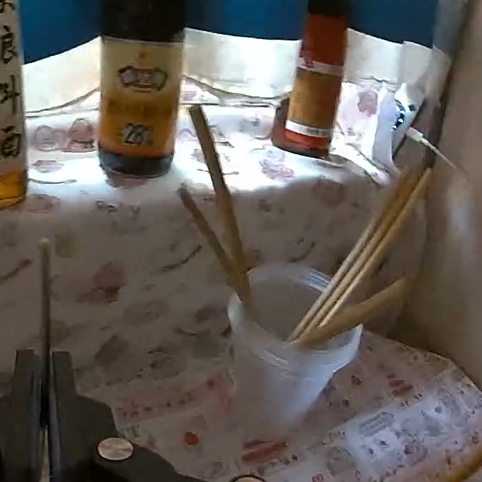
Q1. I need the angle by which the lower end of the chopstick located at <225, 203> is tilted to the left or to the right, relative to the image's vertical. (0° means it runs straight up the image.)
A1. 16° right

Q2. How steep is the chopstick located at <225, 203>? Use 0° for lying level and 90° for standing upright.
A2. 66°

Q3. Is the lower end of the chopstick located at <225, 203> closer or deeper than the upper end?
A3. deeper

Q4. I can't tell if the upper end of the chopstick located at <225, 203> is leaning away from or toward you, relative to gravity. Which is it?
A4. toward

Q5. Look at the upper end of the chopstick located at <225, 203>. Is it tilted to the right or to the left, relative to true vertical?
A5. left

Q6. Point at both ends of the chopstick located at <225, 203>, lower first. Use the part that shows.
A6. <249, 303> and <193, 105>

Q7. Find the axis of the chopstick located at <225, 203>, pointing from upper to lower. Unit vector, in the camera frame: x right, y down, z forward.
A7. (0.20, 0.79, 0.58)

